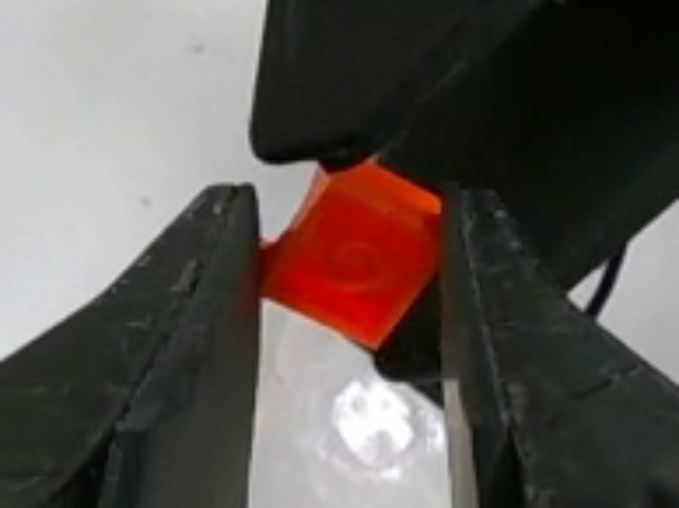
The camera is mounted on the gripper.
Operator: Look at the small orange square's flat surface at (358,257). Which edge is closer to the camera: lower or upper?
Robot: The upper edge.
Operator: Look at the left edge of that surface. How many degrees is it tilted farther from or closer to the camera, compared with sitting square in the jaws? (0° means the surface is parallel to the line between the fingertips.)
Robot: 0°.
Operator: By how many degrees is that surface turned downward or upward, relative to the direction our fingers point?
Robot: Upward by 23°.
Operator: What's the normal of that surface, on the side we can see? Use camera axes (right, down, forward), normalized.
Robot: [-0.03, 0.59, -0.81]
